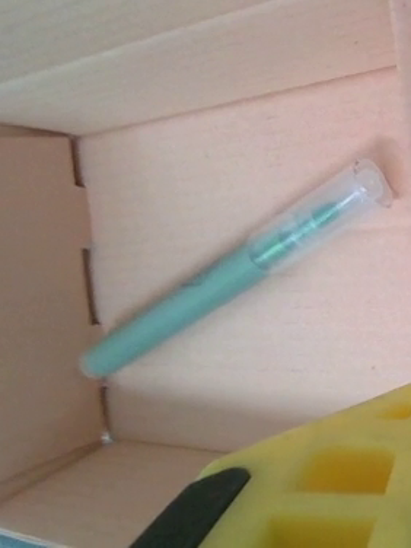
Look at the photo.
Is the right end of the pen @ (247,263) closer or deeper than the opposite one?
Closer.
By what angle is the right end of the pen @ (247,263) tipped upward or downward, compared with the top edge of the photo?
Upward by 34°.
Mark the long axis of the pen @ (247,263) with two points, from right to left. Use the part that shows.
(381,173) and (84,373)
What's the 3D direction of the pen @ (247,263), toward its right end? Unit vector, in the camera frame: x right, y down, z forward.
x=0.57, y=-0.42, z=-0.71
